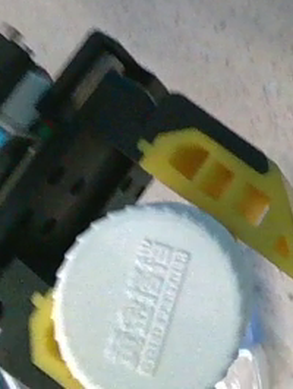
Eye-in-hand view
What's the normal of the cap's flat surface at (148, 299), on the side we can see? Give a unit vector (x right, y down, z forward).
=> x=-0.15, y=-0.07, z=-0.99
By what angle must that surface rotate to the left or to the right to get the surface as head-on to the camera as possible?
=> turn it to the right by 8°
